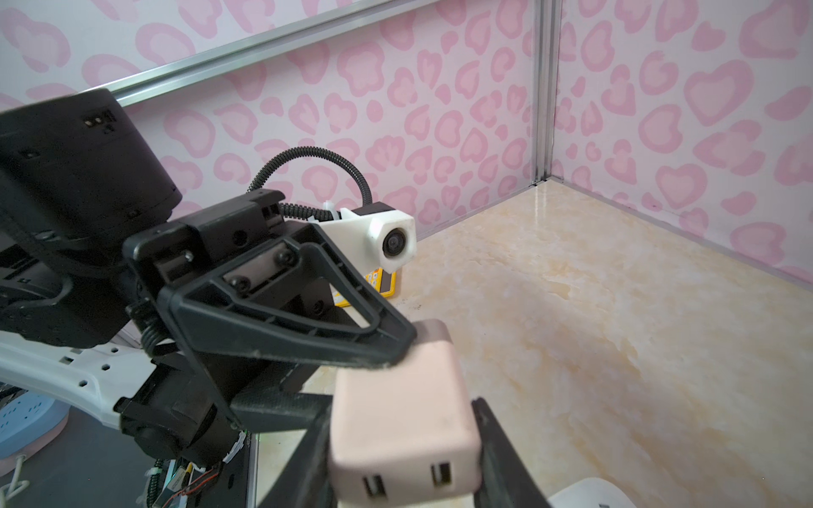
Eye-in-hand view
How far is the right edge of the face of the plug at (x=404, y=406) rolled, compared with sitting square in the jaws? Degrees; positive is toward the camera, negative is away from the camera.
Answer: 7
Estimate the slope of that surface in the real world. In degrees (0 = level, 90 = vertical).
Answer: 10 degrees
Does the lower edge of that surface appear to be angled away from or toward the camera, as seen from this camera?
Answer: toward
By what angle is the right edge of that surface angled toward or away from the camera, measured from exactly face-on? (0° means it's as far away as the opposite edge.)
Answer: 8 degrees toward
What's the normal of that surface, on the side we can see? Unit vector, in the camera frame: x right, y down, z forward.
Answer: [-0.11, -0.85, -0.52]
